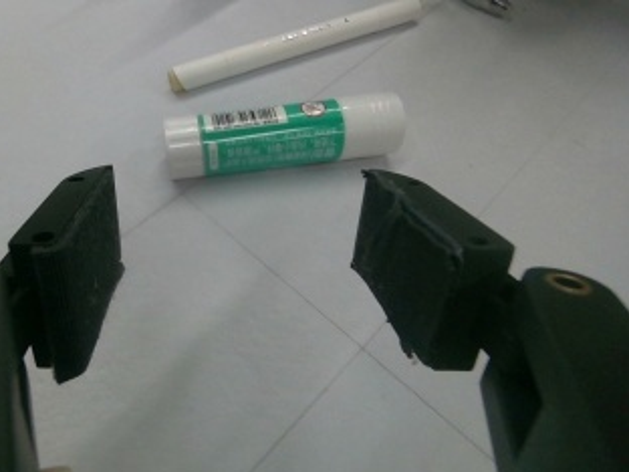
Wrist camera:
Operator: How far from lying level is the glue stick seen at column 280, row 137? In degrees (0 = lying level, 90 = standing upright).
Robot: 0°.
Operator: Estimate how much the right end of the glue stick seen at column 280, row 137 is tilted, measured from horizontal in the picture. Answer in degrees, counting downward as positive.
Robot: -6
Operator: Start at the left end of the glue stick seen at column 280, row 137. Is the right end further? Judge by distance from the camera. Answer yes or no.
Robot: Yes.
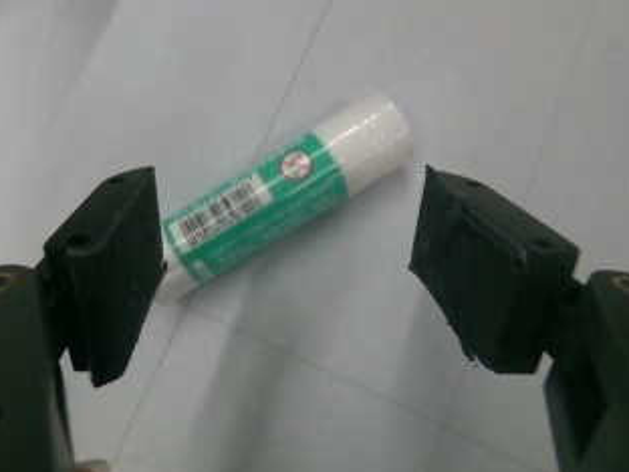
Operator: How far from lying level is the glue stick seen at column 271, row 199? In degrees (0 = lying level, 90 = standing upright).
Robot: 1°.
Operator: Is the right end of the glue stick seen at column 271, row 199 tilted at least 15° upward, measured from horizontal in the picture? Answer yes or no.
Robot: Yes.
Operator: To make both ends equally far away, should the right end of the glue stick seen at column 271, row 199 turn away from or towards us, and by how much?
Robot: Turn it towards us by 3°.
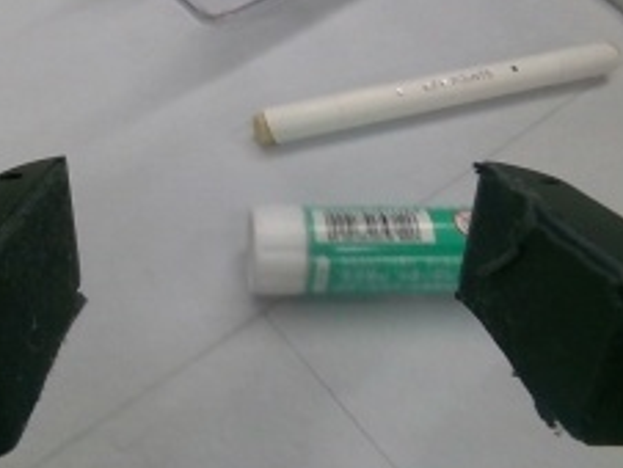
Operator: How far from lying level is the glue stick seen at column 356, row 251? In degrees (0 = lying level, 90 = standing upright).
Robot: 1°.
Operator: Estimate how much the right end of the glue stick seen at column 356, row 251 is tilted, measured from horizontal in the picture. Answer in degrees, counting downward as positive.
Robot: 2
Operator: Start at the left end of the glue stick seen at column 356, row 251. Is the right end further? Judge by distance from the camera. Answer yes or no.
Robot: Yes.
